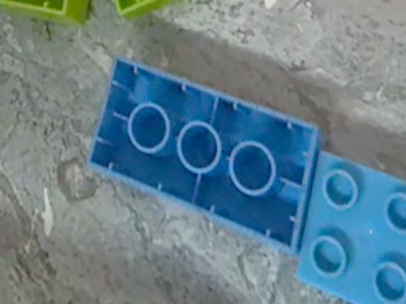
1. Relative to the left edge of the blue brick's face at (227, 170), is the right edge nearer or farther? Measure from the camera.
Nearer
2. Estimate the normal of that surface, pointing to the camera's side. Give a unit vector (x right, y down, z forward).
[-0.32, -0.07, -0.94]
